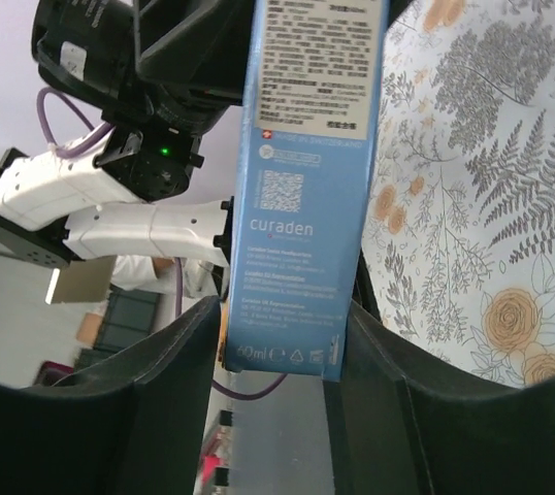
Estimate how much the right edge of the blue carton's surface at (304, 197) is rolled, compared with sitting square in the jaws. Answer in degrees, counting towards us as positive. 0
